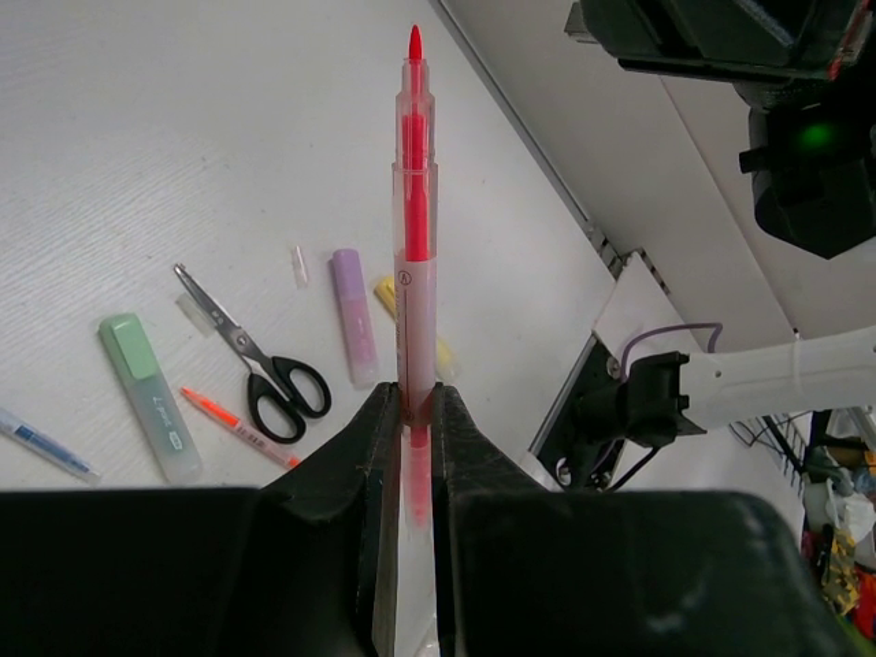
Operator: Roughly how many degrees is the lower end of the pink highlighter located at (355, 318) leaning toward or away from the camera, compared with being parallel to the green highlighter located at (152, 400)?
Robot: 5° toward
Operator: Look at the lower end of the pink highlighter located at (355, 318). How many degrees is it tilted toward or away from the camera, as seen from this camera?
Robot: 5° toward
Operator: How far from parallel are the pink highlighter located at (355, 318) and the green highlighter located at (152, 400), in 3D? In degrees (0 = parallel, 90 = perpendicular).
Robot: 13°
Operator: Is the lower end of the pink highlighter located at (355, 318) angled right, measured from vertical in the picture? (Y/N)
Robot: Y
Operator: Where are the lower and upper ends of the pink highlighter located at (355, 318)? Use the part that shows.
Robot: (366, 386) and (344, 249)
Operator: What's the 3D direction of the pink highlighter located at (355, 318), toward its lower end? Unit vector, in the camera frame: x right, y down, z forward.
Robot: x=0.17, y=0.99, z=-0.04
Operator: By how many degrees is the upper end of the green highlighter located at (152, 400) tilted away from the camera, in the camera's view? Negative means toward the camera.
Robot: -1
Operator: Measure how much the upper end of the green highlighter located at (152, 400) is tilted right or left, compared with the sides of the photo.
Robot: 24° left
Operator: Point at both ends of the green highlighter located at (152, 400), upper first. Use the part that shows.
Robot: (115, 315) and (189, 483)
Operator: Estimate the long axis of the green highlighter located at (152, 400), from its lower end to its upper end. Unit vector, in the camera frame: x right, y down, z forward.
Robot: x=-0.35, y=-0.93, z=-0.09
